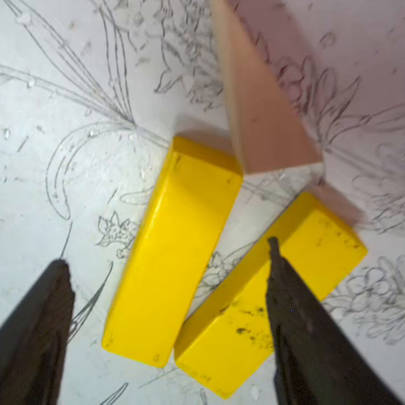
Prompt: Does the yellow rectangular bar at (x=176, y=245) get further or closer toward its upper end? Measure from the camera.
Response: closer

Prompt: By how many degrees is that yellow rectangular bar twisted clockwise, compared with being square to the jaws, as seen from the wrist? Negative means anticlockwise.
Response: 21

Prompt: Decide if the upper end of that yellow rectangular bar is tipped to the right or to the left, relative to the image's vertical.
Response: right

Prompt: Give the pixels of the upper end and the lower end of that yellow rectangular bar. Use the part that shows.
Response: (x=216, y=147) and (x=127, y=364)

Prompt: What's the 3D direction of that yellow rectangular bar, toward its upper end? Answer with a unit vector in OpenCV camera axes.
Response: (0.39, -0.81, -0.45)

